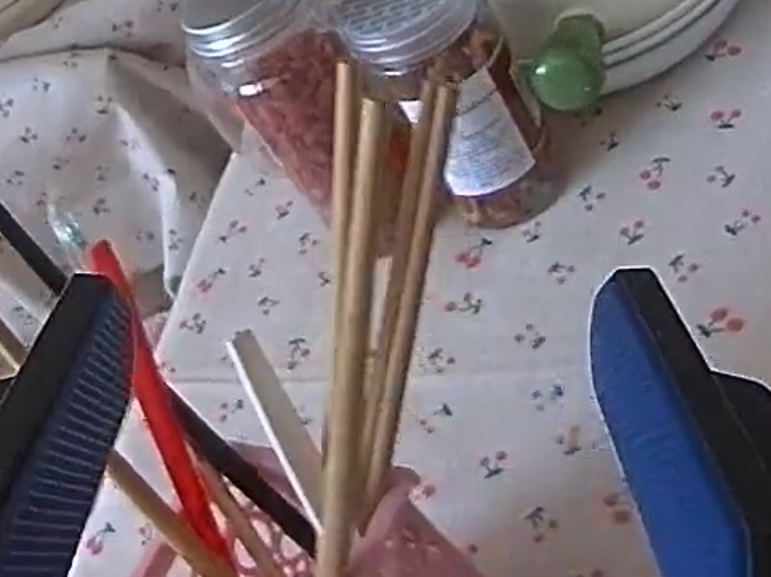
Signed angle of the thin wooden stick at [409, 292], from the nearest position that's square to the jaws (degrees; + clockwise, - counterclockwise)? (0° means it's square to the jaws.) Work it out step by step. Ends: upper [445, 82]; lower [370, 500]
Axis, lower to upper (right, down, forward): [0.14, -0.87, -0.48]
Fingers: [-0.02, -0.49, 0.87]
Result: 8
